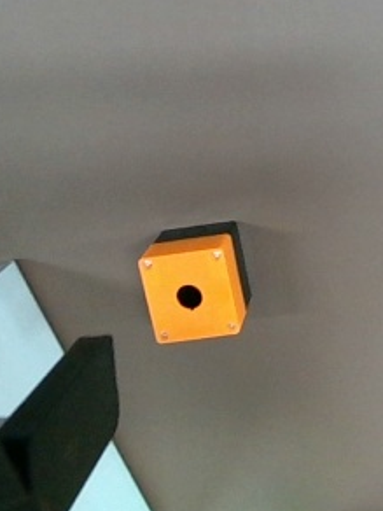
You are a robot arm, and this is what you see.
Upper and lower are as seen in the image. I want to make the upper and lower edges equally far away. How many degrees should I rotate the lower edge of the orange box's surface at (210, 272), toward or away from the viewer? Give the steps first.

Normal (right, down, forward): x=-0.24, y=0.38, z=-0.89
Result: turn it 24 deg toward the viewer

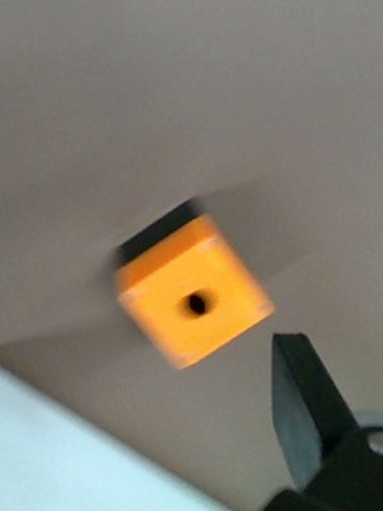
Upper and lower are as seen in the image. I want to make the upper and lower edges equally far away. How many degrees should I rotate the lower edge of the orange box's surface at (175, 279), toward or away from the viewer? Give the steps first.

Normal (right, down, forward): x=0.17, y=0.48, z=-0.86
Result: turn it 31 deg toward the viewer

